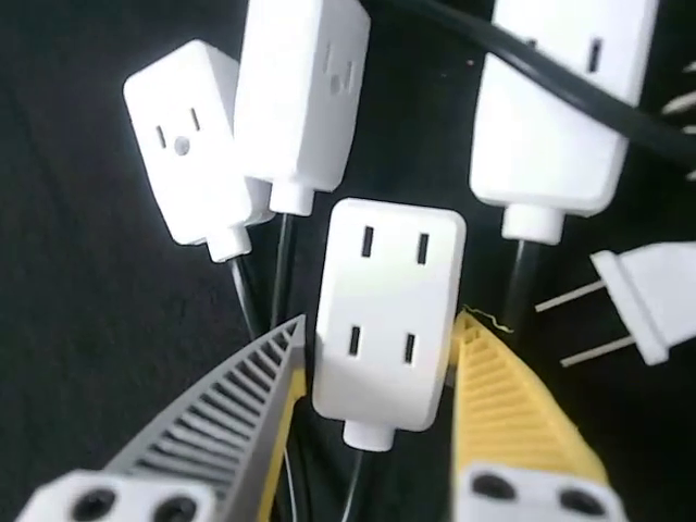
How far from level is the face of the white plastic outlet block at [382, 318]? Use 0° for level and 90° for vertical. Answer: 8°.
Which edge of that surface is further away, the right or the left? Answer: The left edge.
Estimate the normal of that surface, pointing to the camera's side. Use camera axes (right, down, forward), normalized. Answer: (-0.22, -0.01, -0.98)
